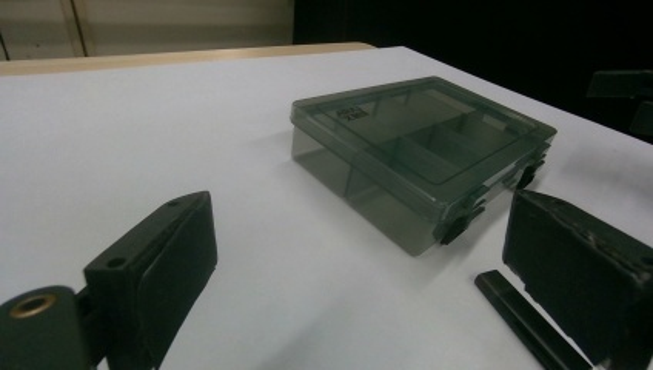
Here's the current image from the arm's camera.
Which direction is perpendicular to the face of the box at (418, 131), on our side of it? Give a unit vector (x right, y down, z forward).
(0.17, -0.81, -0.56)
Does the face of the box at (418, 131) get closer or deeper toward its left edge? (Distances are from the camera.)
Closer
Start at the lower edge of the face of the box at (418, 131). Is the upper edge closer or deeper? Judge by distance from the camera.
Deeper
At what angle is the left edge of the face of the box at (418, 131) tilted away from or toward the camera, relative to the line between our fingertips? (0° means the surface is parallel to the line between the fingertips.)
10 degrees toward
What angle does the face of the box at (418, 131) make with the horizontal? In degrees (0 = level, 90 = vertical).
2 degrees
